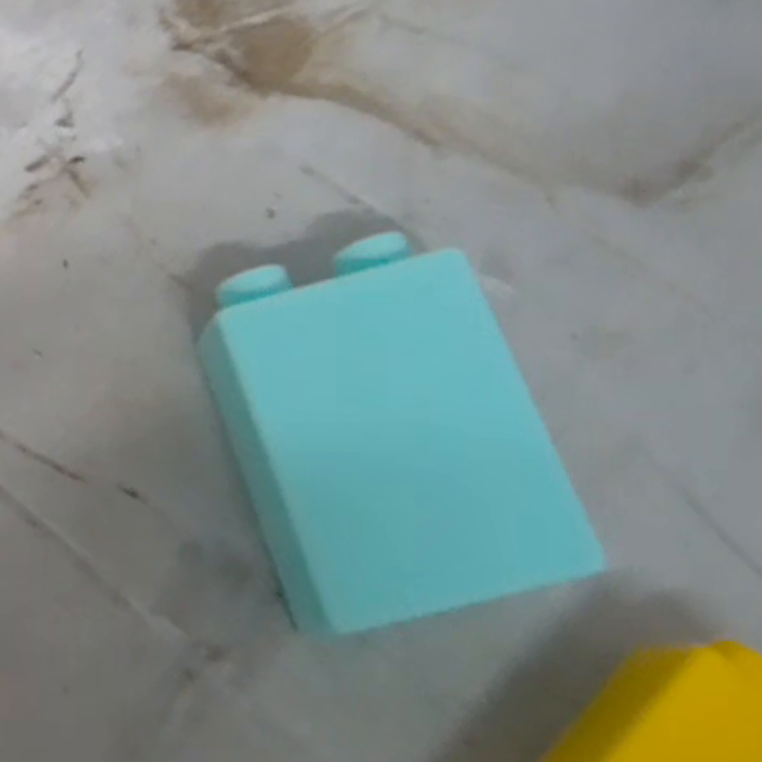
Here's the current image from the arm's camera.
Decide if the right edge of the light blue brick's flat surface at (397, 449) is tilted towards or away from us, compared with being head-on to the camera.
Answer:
Away from us
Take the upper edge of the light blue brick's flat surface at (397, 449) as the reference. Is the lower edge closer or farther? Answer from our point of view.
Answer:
Closer
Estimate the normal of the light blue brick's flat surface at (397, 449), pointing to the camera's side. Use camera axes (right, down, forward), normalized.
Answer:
x=0.29, y=-0.24, z=-0.93
